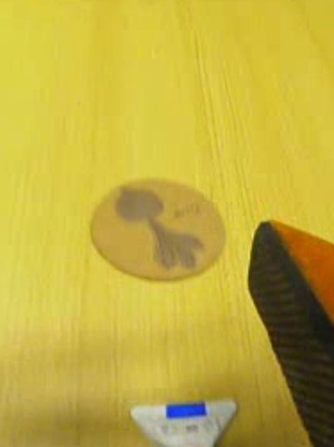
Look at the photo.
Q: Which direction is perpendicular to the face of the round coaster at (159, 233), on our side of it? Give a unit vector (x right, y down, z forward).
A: [0.14, -0.53, -0.84]
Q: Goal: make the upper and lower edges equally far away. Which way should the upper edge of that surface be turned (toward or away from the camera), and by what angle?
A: Turn it 31 deg toward the camera.
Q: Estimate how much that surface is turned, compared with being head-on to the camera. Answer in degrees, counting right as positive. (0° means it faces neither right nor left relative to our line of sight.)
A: 9
